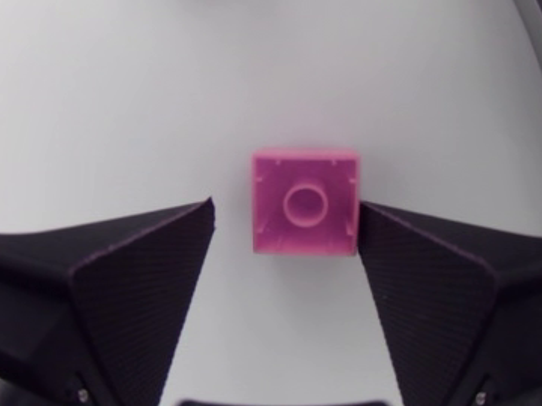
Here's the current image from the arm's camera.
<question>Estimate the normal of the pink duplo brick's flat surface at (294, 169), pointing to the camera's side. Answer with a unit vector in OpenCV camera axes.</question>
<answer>[-0.06, 0.32, -0.94]</answer>
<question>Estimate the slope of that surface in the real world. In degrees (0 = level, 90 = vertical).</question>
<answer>6 degrees.</answer>
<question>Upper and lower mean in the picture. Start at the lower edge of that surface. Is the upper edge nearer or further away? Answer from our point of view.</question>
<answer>Nearer.</answer>
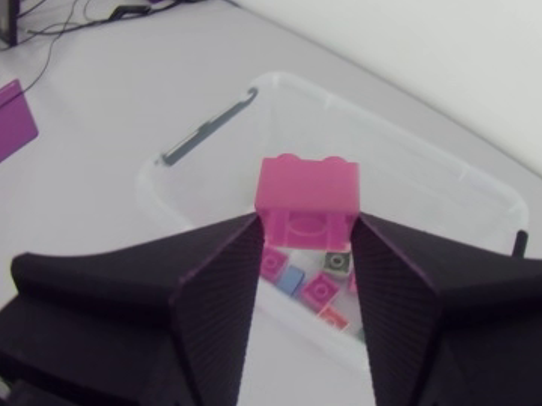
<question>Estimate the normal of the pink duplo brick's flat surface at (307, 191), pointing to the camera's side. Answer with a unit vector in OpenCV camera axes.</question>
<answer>[-0.07, -0.39, -0.92]</answer>
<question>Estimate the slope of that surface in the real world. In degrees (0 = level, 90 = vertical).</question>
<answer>11 degrees.</answer>
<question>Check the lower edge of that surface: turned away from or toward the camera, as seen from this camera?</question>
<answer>Toward.</answer>
